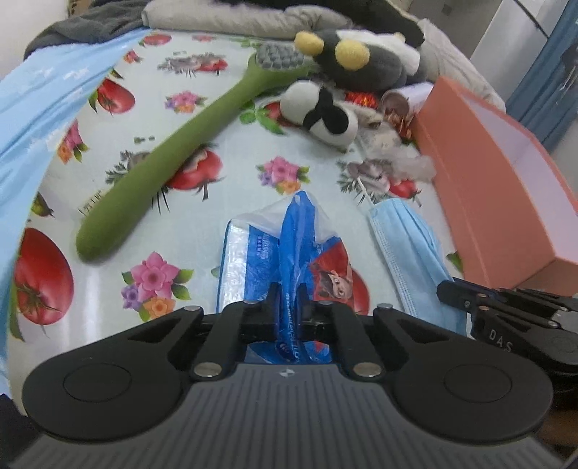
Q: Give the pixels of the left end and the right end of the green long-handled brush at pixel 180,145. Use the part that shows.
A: 82,260 and 298,50
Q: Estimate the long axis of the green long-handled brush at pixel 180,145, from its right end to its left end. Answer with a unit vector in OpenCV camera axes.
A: (-0.35, 0.75, -0.56)
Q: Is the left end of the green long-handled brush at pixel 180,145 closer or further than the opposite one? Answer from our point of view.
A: Closer
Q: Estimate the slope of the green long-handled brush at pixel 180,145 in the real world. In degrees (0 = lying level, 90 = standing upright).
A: 0 deg
